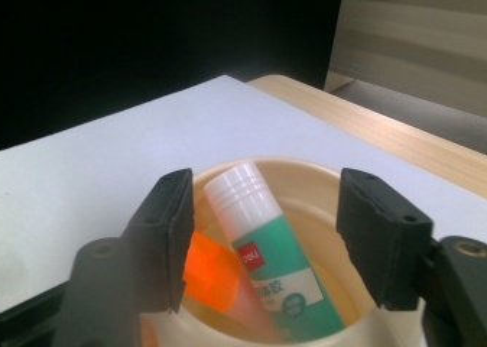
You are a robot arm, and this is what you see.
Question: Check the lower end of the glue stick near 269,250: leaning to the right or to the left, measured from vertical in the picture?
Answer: Right.

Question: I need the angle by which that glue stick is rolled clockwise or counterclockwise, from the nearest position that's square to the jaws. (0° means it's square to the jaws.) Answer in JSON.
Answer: {"direction": "CCW", "degrees": 33}

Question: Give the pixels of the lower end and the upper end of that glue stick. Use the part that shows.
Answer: 320,341 and 225,171

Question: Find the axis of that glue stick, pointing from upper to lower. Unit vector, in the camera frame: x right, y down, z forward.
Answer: x=0.49, y=0.86, z=-0.13

